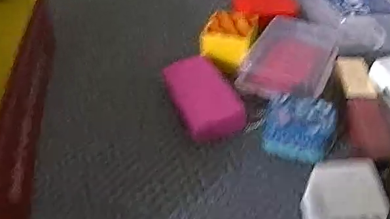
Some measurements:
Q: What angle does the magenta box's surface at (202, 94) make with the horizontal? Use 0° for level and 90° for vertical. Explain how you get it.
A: Normal (right, down, forward): x=-0.13, y=-0.67, z=-0.73
Up: x=-0.06, y=-0.71, z=-0.70
Result: 5 degrees
